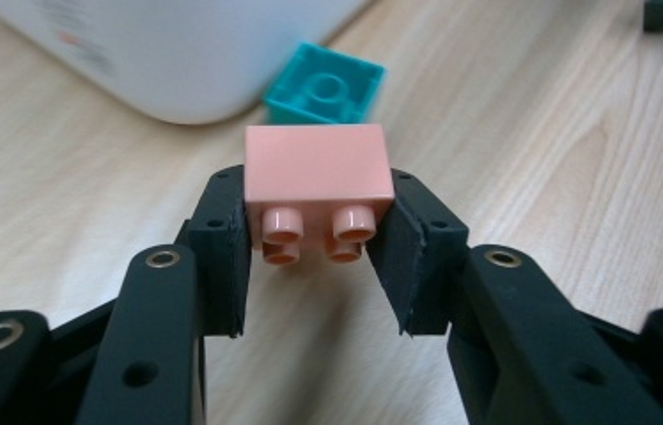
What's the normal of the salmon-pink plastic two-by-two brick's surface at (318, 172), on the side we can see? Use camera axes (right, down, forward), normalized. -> x=0.13, y=-0.41, z=-0.90
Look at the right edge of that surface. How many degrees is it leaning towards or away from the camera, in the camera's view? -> away by 6°
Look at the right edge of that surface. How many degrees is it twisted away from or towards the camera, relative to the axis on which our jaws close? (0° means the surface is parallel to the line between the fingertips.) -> away by 1°
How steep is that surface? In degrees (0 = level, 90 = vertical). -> 4°
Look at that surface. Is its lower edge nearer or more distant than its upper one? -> nearer
